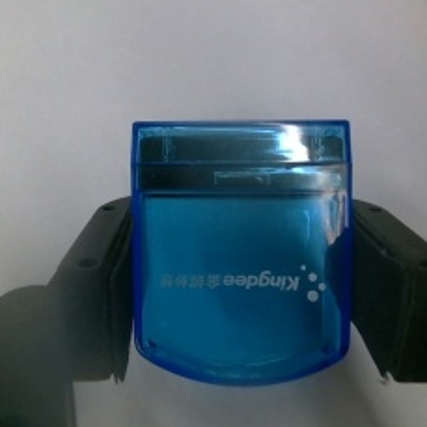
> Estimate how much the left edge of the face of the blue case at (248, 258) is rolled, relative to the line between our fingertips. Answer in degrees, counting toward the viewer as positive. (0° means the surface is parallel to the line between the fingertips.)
-2
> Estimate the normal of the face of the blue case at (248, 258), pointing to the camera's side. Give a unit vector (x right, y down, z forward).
(0.01, -0.06, -1.00)
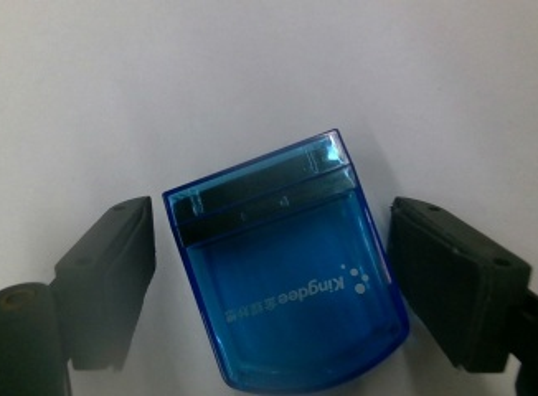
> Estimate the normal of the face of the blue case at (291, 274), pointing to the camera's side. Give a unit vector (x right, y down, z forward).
(-0.04, -0.02, -1.00)
